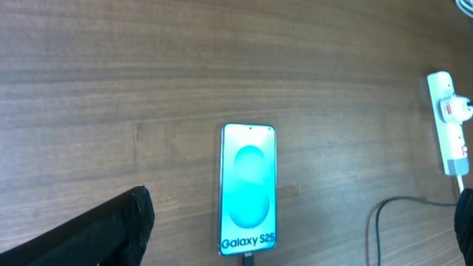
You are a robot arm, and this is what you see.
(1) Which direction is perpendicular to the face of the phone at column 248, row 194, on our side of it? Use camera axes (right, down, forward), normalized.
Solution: (0.35, -0.13, -0.93)
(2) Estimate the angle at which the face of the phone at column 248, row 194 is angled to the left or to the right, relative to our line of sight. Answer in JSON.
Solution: {"direction": "right", "degrees": 22}
